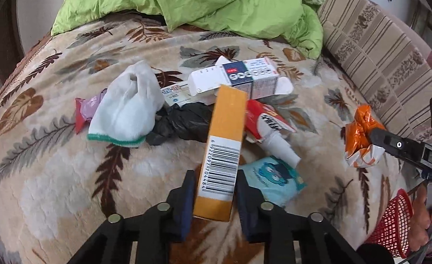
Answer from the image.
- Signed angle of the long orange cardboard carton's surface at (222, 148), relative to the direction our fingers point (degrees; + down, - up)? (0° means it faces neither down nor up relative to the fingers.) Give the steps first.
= Normal (right, down, forward): x=0.13, y=-0.41, z=-0.91
Fingers: x=-0.01, y=-0.26, z=0.96
Result: -39
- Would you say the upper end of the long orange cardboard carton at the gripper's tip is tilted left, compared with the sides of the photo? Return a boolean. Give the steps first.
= Ends: upper (234, 86); lower (208, 219)
Result: false
